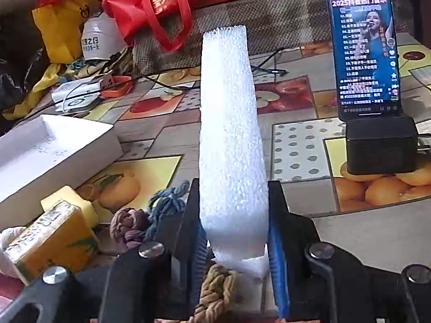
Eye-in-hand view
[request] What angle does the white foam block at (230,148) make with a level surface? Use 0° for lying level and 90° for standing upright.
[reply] 27°.
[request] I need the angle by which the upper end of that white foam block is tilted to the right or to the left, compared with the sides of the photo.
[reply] 4° to the left.
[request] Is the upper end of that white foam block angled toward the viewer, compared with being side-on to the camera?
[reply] Nope.
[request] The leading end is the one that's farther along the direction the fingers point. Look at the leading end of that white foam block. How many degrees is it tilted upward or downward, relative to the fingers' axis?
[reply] 34° upward.
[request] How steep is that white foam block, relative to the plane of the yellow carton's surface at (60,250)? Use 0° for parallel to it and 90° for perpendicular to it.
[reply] 19°.
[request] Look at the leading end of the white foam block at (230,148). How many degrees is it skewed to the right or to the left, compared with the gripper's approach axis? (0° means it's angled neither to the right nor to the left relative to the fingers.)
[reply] 4° to the left.
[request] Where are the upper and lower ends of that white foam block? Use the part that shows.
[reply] (223,26) and (239,269)
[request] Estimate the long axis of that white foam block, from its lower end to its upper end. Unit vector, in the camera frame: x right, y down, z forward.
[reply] x=-0.02, y=-0.86, z=0.52
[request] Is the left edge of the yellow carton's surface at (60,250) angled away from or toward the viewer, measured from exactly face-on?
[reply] Toward the viewer.
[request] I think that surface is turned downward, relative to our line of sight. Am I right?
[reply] Yep.
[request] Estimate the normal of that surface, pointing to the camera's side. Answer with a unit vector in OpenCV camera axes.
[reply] x=0.87, y=0.07, z=-0.48
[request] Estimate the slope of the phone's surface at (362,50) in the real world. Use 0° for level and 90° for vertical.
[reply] 73°.
